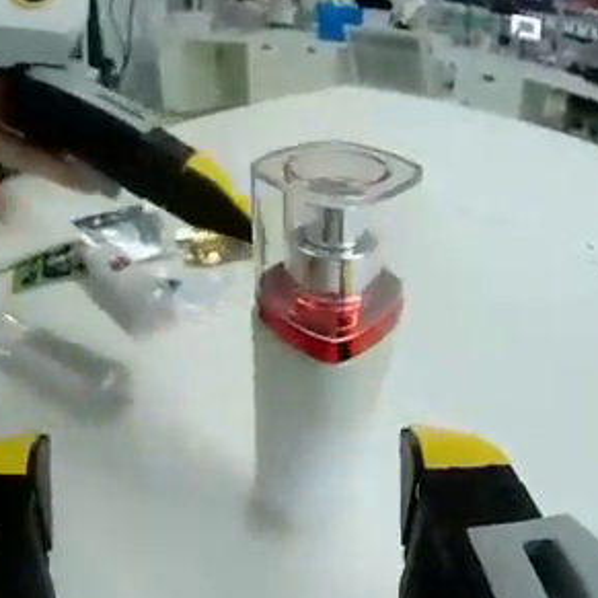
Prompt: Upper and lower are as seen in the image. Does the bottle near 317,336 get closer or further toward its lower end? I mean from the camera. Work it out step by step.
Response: Ends: lower 294,527; upper 326,141
Axis, upper to lower (right, down, forward): [-0.04, 0.87, 0.49]
Result: Further

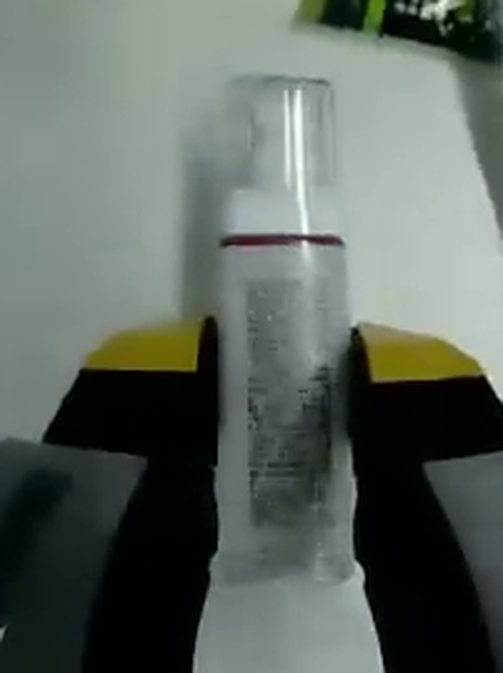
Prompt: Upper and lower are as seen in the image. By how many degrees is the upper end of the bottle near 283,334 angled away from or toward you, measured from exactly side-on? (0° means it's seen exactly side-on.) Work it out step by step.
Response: Ends: upper 282,78; lower 286,582
Axis, lower to upper (right, down, forward): [0.01, -1.00, 0.03]
Result: 2° away from me

